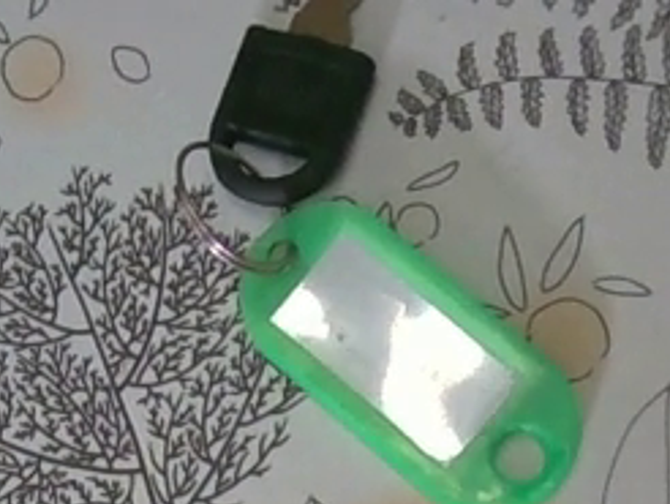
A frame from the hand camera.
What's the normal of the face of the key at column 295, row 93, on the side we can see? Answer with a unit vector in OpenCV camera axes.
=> x=-0.16, y=-0.38, z=-0.91
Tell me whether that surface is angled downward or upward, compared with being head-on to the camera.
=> upward
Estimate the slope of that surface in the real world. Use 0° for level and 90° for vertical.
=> 2°
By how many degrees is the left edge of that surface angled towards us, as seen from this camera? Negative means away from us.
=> -12
